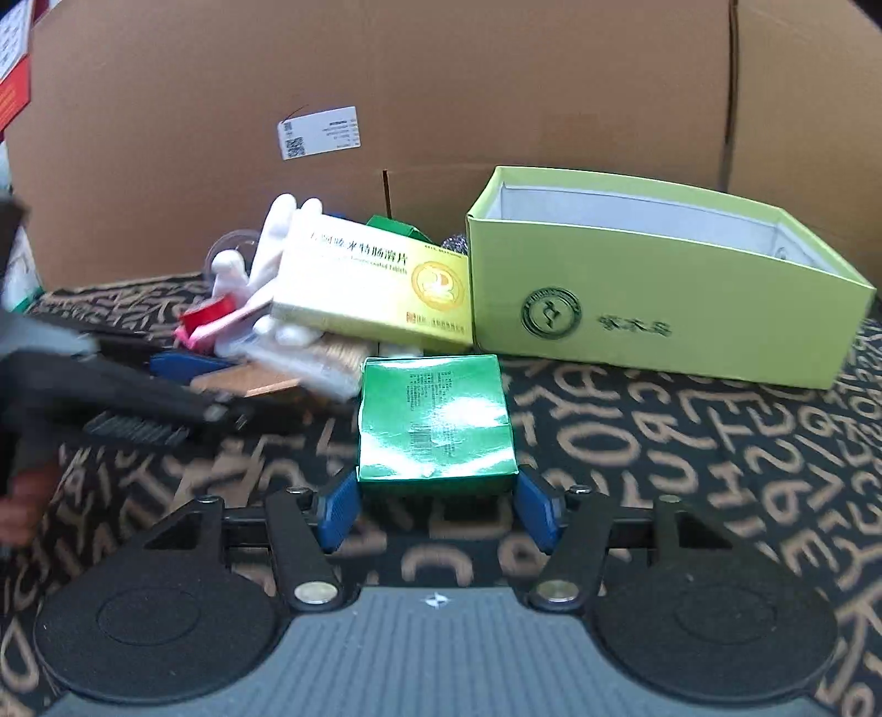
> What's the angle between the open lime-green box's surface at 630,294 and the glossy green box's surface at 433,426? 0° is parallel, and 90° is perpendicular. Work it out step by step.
Normal (right, down, forward): (-0.24, 0.60, -0.76)
Other normal: (-0.03, -0.66, -0.75)
Result: 80 deg
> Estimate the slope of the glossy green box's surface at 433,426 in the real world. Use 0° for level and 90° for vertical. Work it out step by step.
Normal (right, down, forward): (-0.03, -0.66, -0.75)
Up: (-0.03, -0.81, -0.59)
Result: 12 deg
